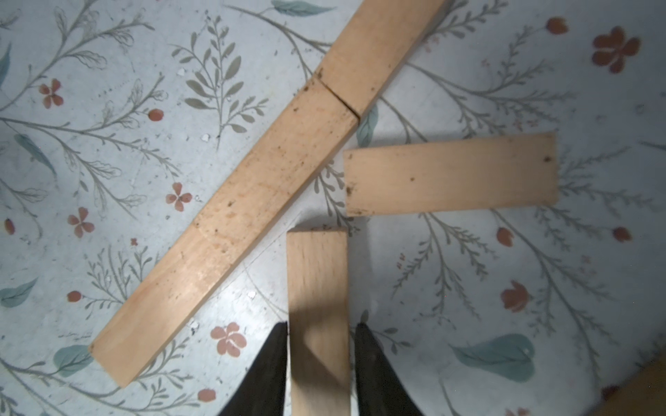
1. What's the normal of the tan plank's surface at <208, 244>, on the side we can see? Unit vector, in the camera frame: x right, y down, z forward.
[-0.04, 0.07, -1.00]
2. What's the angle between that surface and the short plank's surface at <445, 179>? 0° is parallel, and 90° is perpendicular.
1°
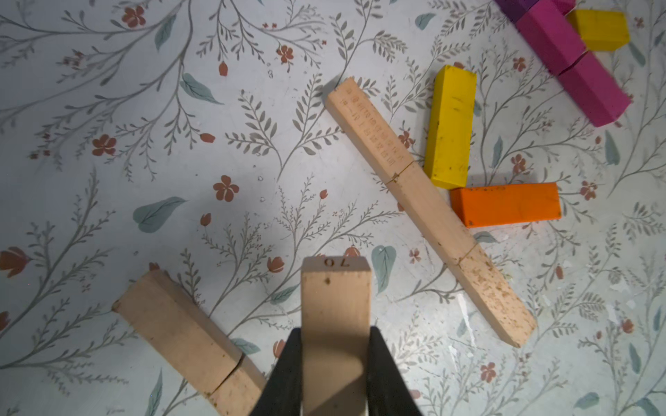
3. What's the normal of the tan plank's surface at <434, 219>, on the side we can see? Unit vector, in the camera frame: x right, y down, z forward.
[0.17, -0.11, -0.98]
